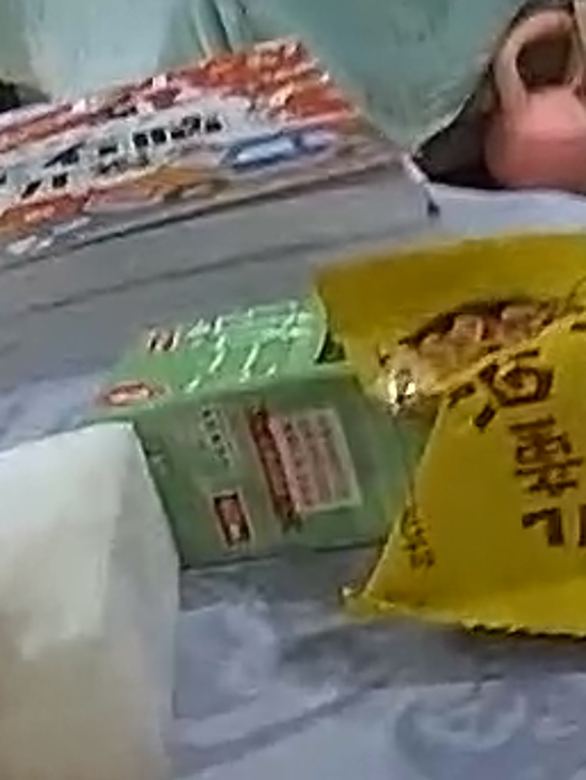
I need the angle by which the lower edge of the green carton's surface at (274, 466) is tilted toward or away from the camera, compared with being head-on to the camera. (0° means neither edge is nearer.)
12° away
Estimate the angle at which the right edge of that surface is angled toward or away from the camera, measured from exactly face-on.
10° toward
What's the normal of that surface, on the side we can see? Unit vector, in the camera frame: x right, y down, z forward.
x=-0.16, y=0.16, z=-0.97
